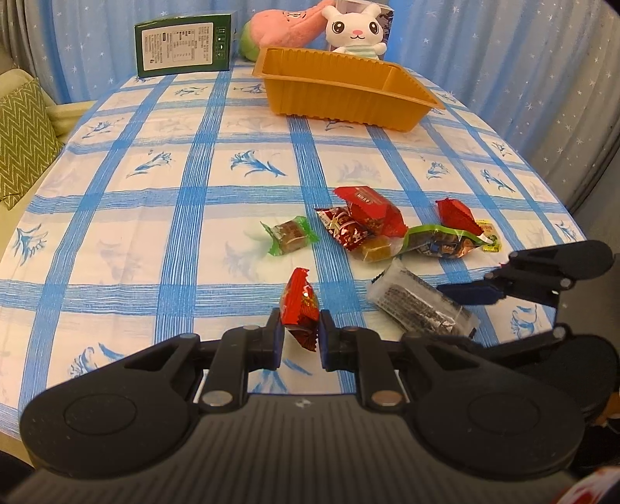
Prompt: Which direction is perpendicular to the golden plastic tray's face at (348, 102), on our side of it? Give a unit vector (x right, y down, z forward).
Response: [0.00, 0.95, -0.32]

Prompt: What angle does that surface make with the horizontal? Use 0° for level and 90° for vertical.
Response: 71 deg

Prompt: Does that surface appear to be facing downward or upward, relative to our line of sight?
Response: down

